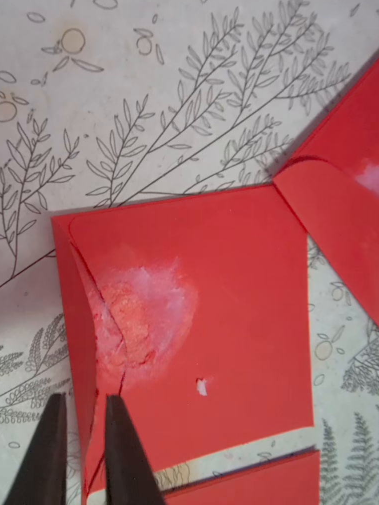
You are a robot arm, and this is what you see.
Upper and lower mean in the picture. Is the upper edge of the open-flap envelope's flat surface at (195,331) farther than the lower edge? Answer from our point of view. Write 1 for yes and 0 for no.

0

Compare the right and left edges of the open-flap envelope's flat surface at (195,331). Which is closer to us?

Left

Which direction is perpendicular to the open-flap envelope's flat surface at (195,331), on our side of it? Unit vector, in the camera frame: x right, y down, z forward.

[0.44, 0.23, -0.87]

